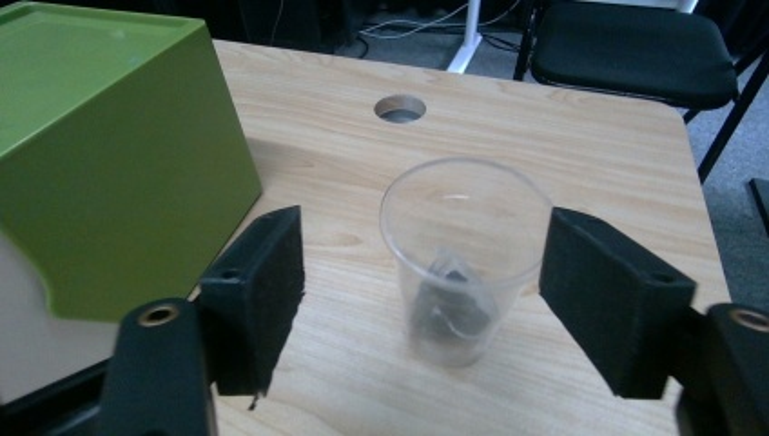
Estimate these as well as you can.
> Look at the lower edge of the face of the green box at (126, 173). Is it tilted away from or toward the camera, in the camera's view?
away
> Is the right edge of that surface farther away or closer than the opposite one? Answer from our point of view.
farther away
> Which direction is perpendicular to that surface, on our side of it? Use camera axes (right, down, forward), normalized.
(0.96, 0.19, -0.22)
